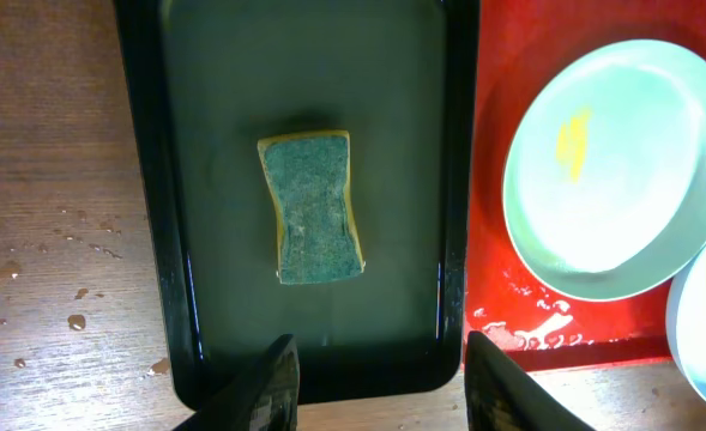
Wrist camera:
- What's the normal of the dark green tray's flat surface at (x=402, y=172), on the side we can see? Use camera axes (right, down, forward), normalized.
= x=0.08, y=0.23, z=-0.97
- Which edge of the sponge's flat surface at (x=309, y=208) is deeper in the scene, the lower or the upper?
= Lower
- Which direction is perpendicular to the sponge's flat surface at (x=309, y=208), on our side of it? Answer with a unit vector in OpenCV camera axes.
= x=0.09, y=0.22, z=-0.97
